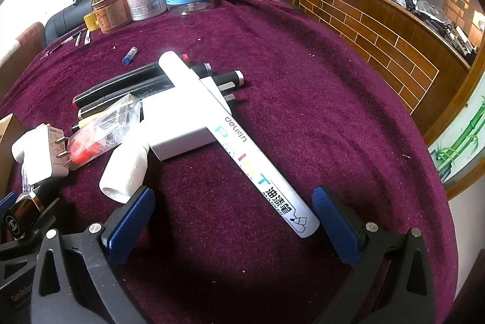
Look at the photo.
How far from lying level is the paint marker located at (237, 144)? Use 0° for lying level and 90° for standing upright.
17 deg
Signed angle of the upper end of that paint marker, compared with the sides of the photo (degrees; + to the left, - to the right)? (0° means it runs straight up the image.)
40
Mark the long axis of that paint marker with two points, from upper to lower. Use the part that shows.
(162, 54) and (312, 233)
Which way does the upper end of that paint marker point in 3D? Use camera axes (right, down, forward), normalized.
(-0.64, -0.77, 0.04)
